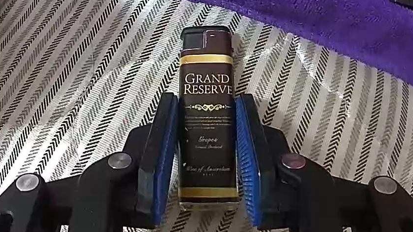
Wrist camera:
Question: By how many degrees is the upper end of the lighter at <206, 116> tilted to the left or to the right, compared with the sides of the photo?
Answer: to the left by 1°

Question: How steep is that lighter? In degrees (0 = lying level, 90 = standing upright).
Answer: 4°

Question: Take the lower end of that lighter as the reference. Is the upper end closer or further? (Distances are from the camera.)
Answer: further

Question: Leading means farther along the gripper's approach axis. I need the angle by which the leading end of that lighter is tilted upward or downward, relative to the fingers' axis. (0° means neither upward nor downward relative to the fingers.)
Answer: upward by 45°

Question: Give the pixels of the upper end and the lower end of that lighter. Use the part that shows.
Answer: <204, 26> and <208, 206>

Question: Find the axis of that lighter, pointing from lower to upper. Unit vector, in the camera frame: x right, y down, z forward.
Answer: [-0.02, -0.97, 0.22]

